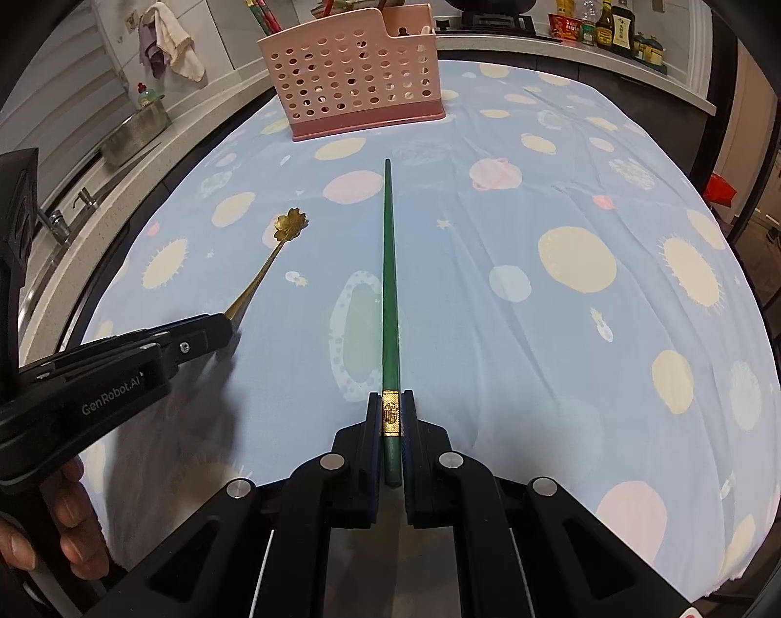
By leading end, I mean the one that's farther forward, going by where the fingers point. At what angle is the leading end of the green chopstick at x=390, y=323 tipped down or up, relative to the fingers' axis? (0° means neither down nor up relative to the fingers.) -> 43° up
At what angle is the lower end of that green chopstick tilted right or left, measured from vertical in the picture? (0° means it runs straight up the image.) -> 1° right
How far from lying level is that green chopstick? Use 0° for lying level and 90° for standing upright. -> 2°
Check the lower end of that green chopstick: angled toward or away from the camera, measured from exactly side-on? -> Toward
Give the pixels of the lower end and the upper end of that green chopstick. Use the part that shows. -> x=393, y=487 and x=387, y=158
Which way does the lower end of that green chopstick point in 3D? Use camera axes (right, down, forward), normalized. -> x=0.02, y=0.81, z=-0.58
